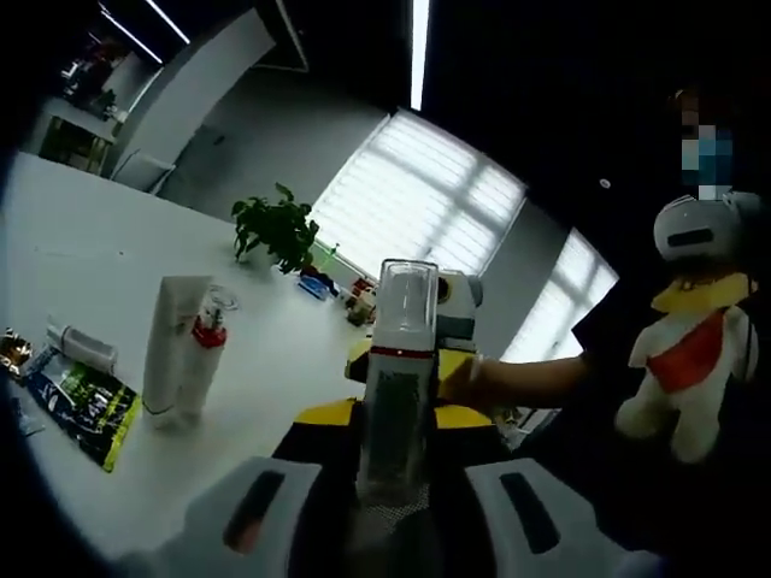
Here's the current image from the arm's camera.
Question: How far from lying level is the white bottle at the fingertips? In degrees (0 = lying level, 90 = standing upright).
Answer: 56 degrees

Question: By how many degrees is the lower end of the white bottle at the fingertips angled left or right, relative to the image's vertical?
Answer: Left by 5 degrees

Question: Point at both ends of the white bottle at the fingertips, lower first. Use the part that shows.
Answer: (387, 509) and (410, 259)

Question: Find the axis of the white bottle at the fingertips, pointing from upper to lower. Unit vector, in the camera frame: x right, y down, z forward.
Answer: (-0.10, 0.96, -0.27)

